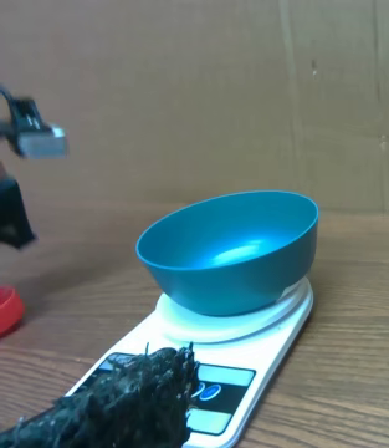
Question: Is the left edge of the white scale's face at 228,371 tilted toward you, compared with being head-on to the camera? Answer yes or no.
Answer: No.

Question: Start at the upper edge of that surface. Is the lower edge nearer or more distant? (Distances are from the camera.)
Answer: Nearer.

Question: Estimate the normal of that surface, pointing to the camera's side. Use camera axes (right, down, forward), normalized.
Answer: [-0.27, -0.86, -0.43]

